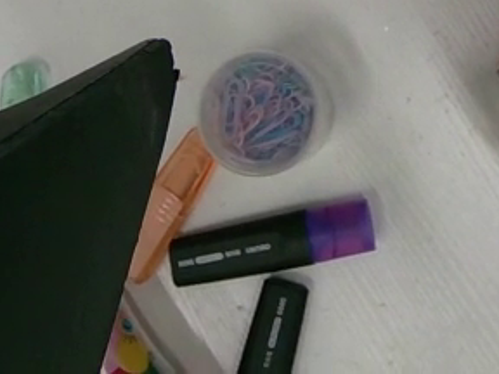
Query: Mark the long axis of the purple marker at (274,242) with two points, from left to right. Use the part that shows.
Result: (170,265) and (372,220)
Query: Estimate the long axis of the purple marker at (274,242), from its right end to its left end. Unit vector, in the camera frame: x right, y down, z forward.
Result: x=-0.94, y=0.18, z=0.28
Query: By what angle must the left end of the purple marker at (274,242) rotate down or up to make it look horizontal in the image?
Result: turn it up by 13°
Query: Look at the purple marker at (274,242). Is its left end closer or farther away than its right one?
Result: farther away
